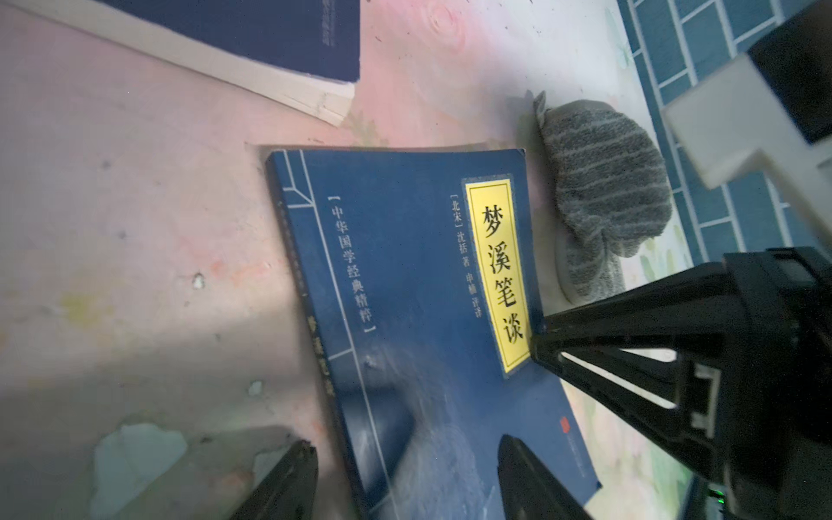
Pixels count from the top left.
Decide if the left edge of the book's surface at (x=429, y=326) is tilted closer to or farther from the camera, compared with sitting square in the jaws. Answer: closer
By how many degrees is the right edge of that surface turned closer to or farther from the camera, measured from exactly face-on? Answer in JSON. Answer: {"direction": "farther", "degrees": 39}
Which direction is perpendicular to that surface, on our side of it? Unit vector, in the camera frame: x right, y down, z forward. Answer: (0.59, -0.17, -0.79)
